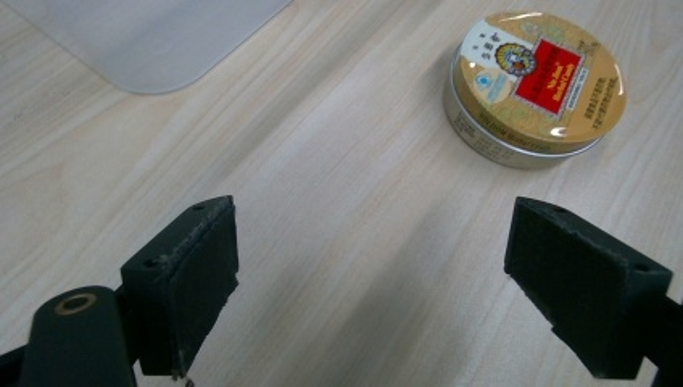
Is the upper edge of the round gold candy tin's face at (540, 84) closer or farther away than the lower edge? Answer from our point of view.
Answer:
farther away
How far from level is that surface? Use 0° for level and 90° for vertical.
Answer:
0°
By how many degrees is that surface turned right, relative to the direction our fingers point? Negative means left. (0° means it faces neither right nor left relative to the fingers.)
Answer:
5
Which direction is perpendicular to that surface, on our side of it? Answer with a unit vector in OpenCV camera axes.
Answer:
[0.06, -0.38, -0.92]
